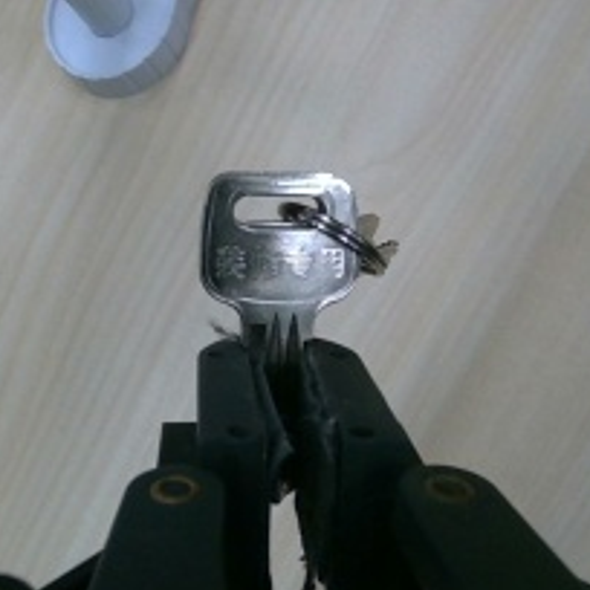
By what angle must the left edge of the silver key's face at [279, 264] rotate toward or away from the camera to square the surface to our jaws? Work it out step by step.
Normal (right, down, forward): x=0.04, y=0.04, z=-1.00
Line between the fingertips: x=0.99, y=0.01, z=0.11
Result: turn it toward the camera by 4°

